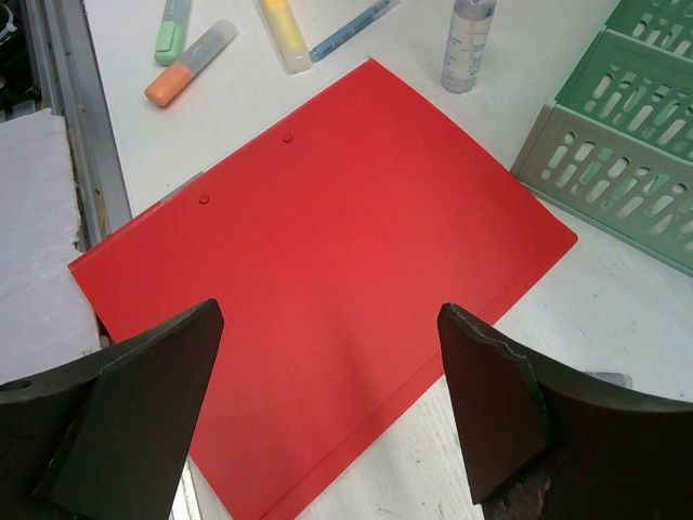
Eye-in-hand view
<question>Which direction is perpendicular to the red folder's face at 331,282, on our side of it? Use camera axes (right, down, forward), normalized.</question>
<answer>x=-0.02, y=-0.36, z=-0.93</answer>
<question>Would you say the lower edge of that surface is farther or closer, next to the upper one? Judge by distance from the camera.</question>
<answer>closer</answer>
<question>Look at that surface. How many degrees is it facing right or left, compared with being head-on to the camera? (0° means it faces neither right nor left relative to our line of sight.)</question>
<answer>left by 3°</answer>
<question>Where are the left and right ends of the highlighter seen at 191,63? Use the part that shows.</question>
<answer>152,102 and 231,23</answer>
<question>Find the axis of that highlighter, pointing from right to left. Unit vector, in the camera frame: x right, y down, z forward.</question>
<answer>x=-0.41, y=0.79, z=-0.46</answer>
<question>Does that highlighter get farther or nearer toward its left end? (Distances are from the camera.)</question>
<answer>nearer</answer>
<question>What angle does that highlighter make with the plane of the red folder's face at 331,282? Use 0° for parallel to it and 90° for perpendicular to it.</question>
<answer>9°</answer>
